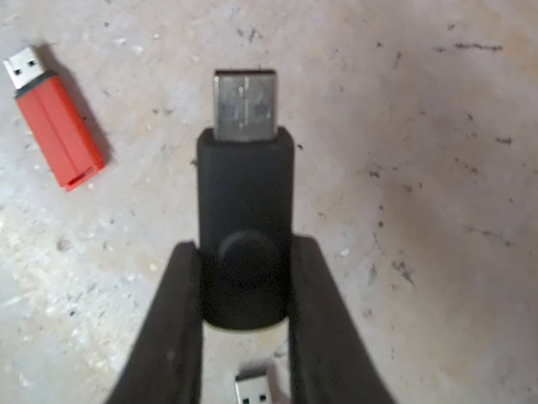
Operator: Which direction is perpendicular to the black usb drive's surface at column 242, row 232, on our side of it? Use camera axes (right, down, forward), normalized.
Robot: x=0.09, y=0.51, z=-0.86
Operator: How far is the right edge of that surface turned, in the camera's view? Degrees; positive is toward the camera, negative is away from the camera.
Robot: -3
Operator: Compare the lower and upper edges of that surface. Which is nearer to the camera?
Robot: The upper edge
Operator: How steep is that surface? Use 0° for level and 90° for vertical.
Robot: 19°
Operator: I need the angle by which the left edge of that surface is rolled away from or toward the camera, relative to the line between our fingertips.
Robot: 2° toward the camera
